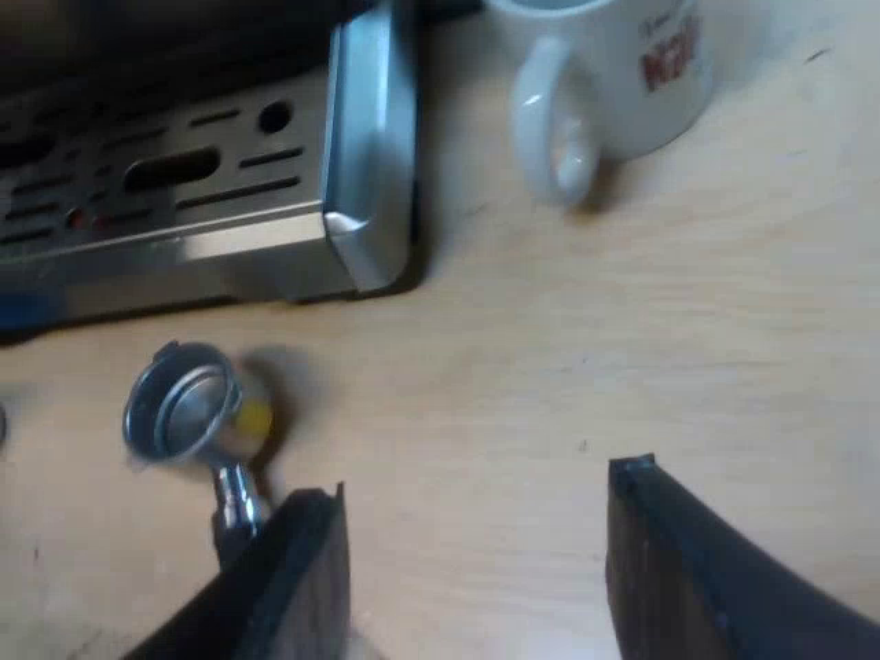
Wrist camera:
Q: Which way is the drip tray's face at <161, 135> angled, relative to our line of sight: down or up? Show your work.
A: Normal (right, down, forward): [-0.36, -0.39, -0.84]
Result: up
